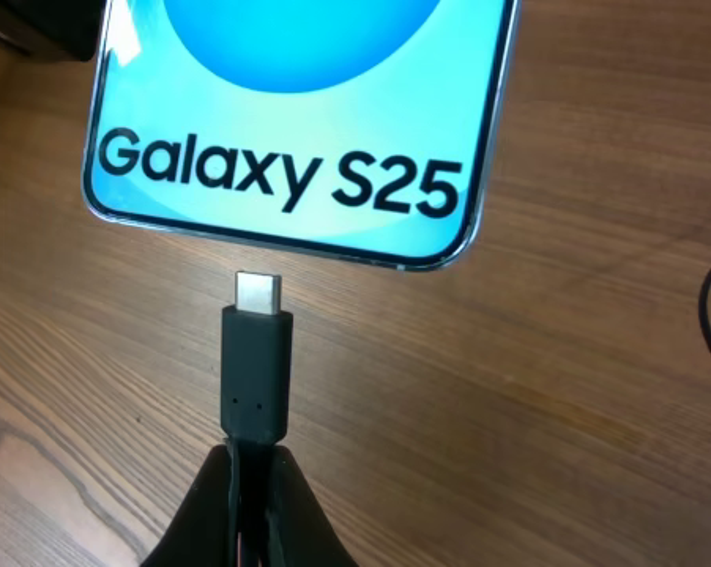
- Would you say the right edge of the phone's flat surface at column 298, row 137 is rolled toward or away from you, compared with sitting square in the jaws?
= toward me
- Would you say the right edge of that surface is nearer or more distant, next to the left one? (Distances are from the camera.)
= nearer
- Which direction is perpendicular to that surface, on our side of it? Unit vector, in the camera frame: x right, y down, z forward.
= (-0.09, -0.01, -1.00)
